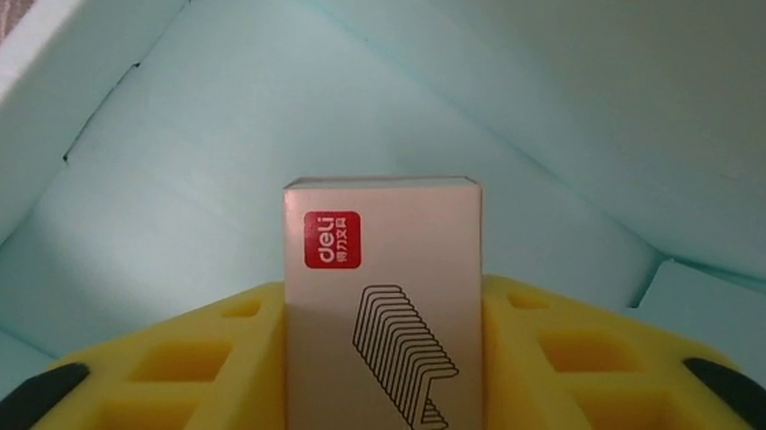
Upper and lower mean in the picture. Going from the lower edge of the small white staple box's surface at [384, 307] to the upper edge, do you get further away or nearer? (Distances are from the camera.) nearer
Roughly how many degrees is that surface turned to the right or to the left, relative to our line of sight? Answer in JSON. {"direction": "none", "degrees": 0}
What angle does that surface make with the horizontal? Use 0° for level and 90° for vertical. 13 deg
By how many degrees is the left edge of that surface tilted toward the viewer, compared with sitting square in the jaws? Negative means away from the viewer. 0
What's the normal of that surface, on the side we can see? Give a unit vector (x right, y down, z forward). (0.00, 0.18, -0.98)
